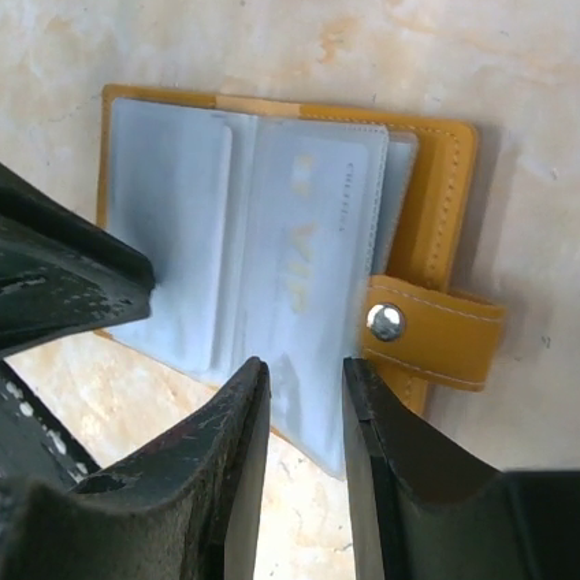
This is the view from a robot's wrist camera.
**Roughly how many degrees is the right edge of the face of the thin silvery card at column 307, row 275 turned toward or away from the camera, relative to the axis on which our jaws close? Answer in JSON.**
{"direction": "toward", "degrees": 47}

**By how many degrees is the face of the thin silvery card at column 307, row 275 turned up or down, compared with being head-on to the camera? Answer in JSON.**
{"direction": "down", "degrees": 3}

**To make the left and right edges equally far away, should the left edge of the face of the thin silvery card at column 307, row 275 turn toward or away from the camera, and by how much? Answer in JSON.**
{"turn": "toward", "degrees": 48}

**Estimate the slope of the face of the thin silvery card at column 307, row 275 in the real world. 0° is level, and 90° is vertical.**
10°

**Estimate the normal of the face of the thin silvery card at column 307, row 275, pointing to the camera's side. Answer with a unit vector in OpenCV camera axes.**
(-0.76, 0.05, -0.65)

